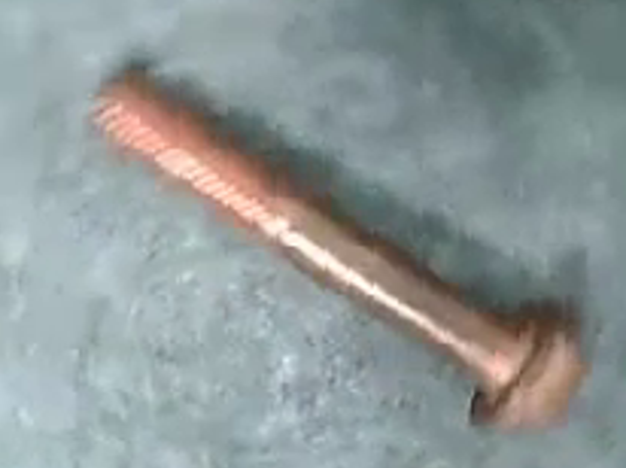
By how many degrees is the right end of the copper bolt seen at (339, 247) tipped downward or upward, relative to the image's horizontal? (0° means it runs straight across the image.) 33 deg downward.
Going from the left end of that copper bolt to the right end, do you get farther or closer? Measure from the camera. Farther.
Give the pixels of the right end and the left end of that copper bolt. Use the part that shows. (573, 399) and (99, 90)
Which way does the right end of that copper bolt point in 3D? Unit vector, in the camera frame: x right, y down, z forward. [0.83, 0.54, 0.13]
